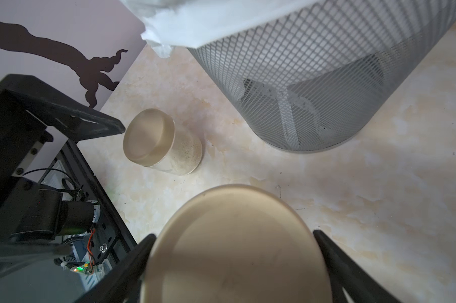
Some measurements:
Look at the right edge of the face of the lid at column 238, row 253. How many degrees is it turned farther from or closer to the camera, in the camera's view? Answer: 2° closer
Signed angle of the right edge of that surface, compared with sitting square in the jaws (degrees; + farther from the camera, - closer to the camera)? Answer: -3
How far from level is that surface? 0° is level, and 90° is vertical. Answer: 18°
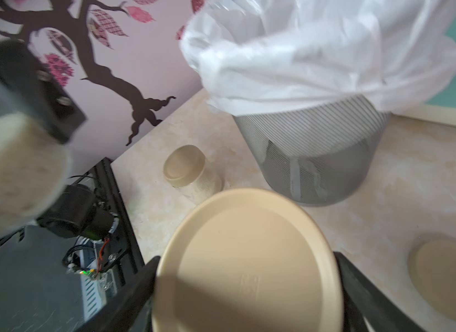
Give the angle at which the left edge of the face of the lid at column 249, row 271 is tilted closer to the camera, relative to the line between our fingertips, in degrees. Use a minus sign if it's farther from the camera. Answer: -6
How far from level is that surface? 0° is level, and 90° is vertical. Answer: 15°
